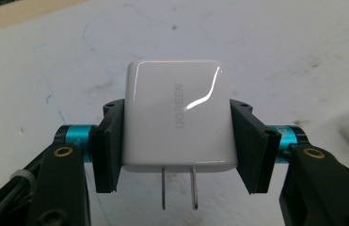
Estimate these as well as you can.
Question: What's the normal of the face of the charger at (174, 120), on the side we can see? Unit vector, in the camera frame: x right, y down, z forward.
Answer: [0.08, -0.35, -0.93]

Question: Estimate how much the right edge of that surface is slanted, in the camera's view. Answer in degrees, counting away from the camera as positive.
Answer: 5

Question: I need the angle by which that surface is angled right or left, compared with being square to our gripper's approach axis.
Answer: 0°.

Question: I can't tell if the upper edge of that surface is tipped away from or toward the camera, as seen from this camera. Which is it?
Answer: Away from the camera.

